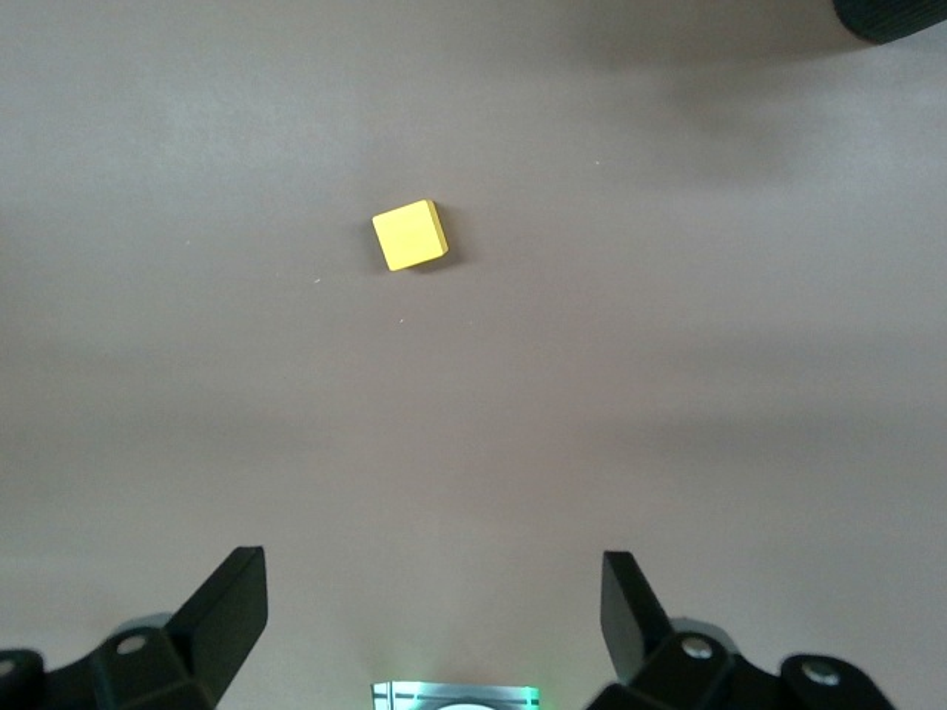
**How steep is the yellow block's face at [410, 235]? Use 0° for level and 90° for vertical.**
1°

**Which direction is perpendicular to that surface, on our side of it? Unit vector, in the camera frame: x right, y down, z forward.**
x=-0.06, y=0.23, z=-0.97

